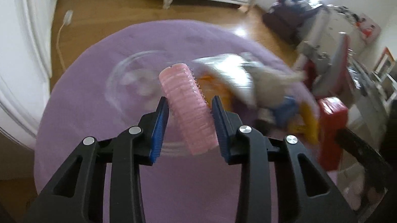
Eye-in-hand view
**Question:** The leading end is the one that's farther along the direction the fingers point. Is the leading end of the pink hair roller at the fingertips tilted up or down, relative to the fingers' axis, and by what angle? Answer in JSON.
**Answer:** {"direction": "up", "degrees": 38}

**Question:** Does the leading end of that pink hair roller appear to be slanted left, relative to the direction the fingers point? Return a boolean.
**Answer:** true

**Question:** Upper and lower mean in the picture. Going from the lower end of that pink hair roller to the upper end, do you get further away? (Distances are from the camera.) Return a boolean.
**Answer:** true

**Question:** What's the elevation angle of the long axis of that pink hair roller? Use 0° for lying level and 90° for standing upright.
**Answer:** 3°

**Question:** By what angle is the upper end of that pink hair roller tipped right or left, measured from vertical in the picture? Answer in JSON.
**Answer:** {"direction": "left", "degrees": 21}

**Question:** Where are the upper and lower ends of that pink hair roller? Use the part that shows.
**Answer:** (173, 64) and (206, 151)

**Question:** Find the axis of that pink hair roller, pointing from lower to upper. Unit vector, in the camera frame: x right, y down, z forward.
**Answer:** (-0.35, -0.89, 0.29)

